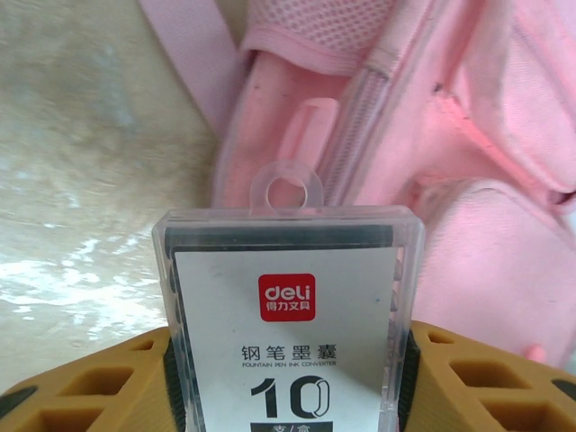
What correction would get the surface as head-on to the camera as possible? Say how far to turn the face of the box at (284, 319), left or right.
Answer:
Turn it left by 1 deg.
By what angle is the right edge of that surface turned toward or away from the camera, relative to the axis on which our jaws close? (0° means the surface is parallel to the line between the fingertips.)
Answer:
Away by 2 deg.
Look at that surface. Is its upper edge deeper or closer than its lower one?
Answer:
Closer.
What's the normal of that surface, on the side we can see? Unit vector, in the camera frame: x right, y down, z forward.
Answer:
(0.03, 0.32, -0.95)
